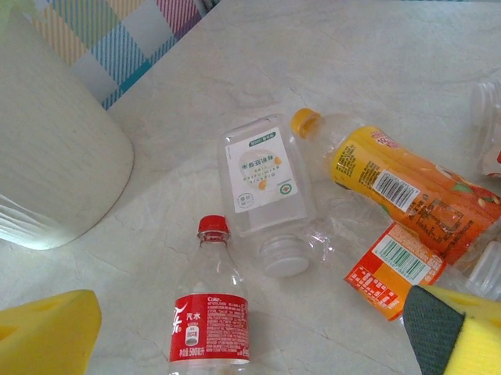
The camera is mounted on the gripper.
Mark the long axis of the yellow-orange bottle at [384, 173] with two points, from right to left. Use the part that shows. [495, 245] and [294, 115]
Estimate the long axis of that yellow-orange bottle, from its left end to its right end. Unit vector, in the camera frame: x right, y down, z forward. (0.51, 0.55, -0.66)
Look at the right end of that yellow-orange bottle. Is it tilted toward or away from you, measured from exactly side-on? toward
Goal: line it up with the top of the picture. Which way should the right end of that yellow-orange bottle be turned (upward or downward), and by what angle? turn it up by 33 degrees
